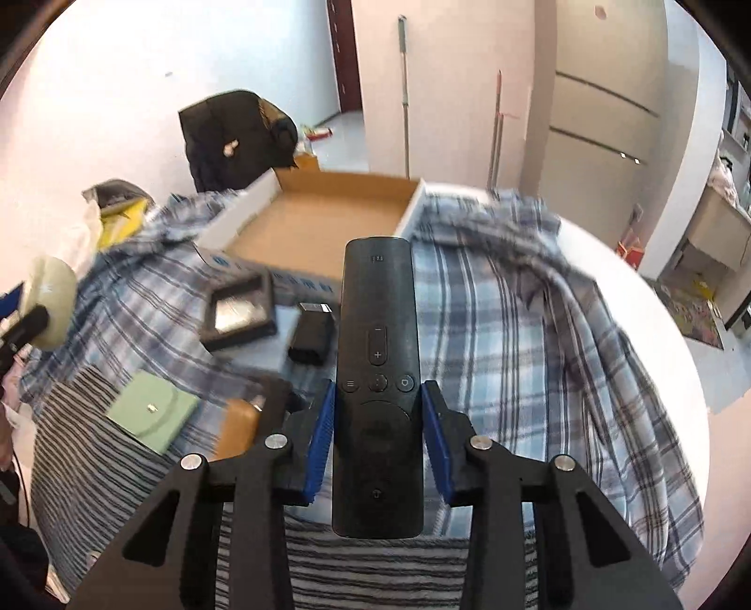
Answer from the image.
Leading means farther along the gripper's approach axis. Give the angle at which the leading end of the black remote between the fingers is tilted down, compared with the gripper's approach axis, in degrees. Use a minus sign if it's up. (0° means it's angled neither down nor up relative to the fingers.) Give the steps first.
Ends: upper (378, 237); lower (375, 538)
Axis, lower to upper (right, down, forward): (0.01, -0.84, 0.54)
Fingers: (-0.01, -0.23, 0.97)
Result: -44
